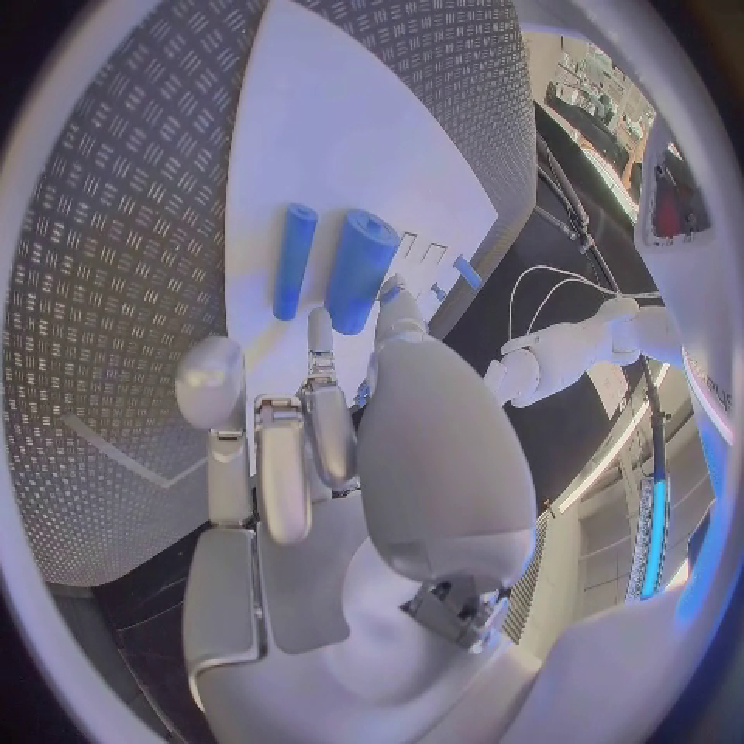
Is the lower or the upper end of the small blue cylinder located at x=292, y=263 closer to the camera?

upper

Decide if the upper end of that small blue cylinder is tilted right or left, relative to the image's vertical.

right

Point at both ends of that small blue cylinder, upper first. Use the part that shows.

x=305, y=205 and x=282, y=320

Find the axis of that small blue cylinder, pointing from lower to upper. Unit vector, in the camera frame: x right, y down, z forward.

(0.43, -0.60, -0.67)

